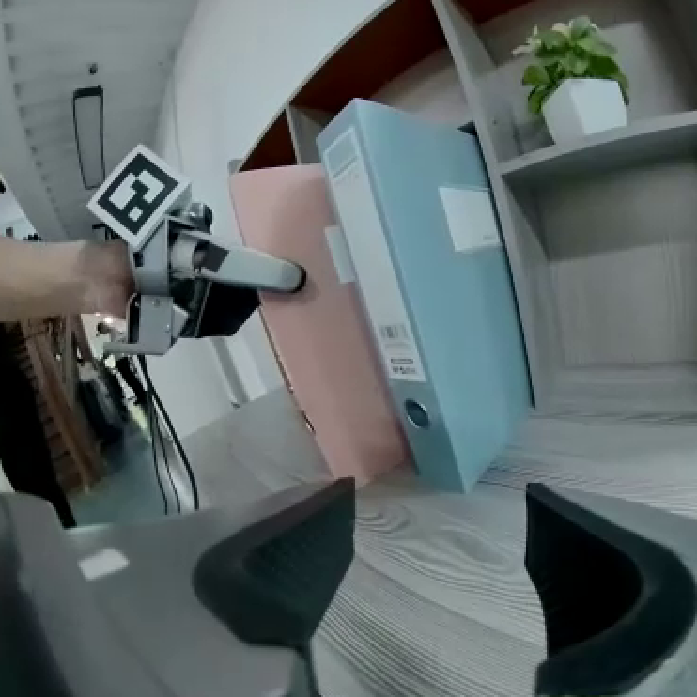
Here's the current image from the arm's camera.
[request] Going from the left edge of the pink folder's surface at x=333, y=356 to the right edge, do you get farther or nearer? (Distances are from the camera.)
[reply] Farther
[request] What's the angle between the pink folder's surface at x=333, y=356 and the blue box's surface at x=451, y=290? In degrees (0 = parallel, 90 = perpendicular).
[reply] 14 deg
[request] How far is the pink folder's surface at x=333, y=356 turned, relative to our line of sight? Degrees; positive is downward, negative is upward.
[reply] 6
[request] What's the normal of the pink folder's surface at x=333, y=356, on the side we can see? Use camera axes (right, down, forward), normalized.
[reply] [0.26, 0.09, -0.96]
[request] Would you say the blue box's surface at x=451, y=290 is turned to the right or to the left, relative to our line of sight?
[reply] Right
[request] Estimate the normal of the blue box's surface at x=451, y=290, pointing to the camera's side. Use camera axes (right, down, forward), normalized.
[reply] [0.47, 0.00, -0.88]
